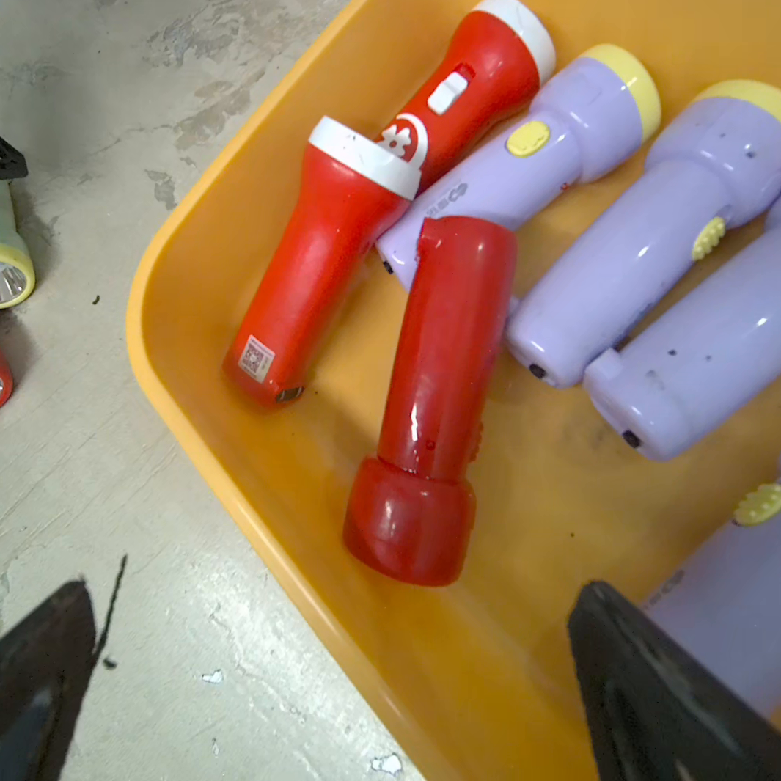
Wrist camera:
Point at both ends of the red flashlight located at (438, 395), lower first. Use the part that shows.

(399, 580) and (476, 218)

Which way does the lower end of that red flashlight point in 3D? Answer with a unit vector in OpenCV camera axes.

(-0.23, 0.97, 0.03)

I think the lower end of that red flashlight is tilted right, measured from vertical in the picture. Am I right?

no

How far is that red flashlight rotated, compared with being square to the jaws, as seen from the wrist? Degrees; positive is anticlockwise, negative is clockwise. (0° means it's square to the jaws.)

-15

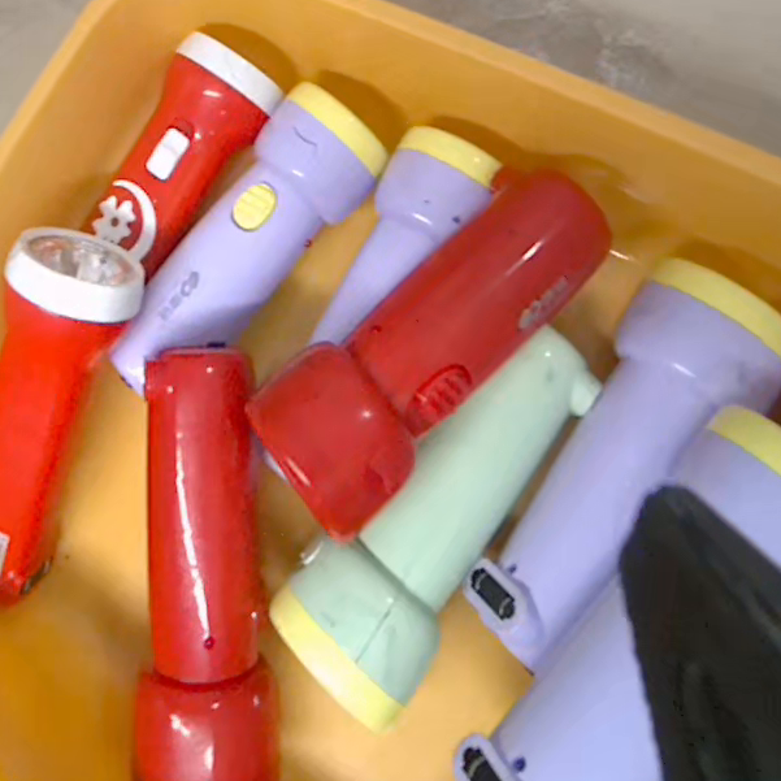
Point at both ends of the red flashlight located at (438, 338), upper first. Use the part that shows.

(578, 186) and (295, 491)

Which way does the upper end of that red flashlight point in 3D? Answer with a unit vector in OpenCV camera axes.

(0.70, -0.68, 0.20)

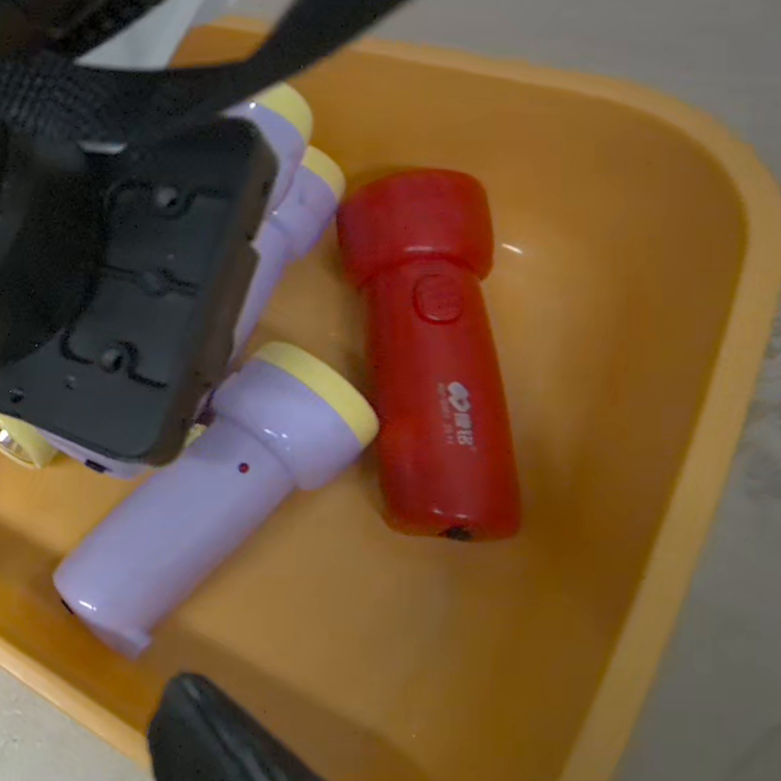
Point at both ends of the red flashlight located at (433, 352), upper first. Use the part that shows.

(410, 172) and (456, 539)

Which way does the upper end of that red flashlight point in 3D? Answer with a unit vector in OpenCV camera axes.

(-0.06, -0.96, 0.28)

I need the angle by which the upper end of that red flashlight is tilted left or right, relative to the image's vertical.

7° left

